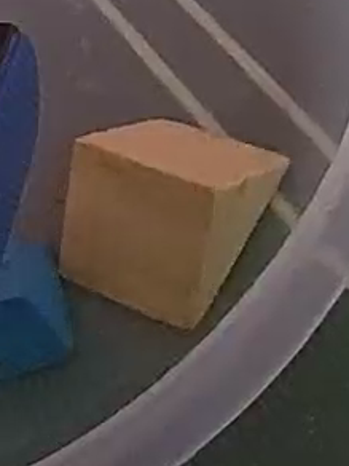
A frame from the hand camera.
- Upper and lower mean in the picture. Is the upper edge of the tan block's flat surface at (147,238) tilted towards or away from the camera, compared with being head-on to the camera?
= towards
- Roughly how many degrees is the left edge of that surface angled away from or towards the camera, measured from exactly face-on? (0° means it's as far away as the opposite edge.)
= 32 deg away
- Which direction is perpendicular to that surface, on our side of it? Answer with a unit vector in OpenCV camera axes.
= (-0.48, 0.29, -0.82)
